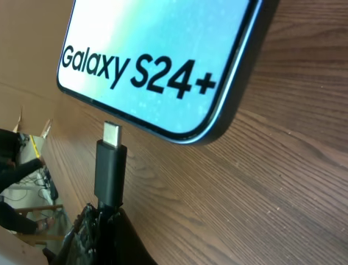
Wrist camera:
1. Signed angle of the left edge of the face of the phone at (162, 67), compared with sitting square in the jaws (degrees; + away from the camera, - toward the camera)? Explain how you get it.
Normal (right, down, forward): (-0.55, -0.11, -0.83)
Line between the fingertips: (0.97, 0.01, 0.25)
Result: 48
